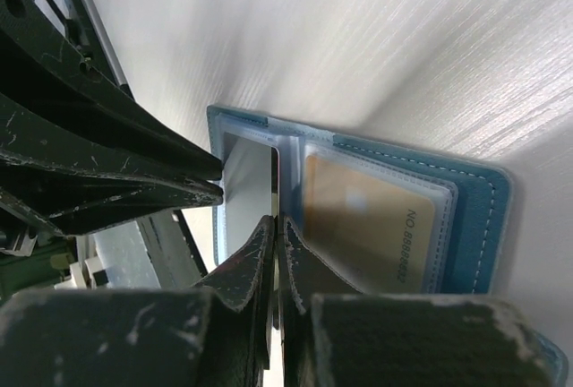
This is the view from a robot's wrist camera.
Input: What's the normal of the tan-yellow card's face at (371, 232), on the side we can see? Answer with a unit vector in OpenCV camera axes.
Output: (-0.77, 0.19, -0.61)
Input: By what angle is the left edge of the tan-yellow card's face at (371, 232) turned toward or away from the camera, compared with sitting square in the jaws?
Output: away by 51°
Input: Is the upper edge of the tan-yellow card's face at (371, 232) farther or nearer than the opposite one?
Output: nearer
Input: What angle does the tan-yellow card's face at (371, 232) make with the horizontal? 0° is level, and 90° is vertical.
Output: 3°
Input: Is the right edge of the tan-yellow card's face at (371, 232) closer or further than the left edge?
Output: closer
